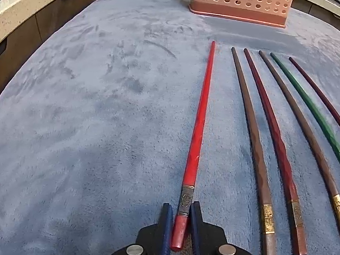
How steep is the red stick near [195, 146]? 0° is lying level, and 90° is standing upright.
0 degrees

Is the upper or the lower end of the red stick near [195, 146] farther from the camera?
upper

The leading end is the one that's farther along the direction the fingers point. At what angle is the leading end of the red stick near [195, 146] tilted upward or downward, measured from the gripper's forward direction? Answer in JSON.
{"direction": "up", "degrees": 40}

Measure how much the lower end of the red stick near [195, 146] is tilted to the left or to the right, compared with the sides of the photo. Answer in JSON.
{"direction": "left", "degrees": 10}

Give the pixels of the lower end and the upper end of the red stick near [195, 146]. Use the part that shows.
[175, 251] and [213, 41]

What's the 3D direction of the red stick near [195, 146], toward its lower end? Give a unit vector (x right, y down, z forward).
[-0.21, 0.74, -0.64]

